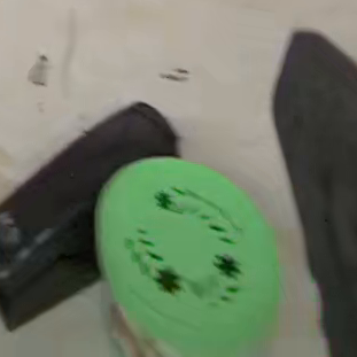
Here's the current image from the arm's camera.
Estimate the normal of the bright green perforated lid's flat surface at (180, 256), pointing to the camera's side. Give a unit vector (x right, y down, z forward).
(0.09, -0.63, -0.77)
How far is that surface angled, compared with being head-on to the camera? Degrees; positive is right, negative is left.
7
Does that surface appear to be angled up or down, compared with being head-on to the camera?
up
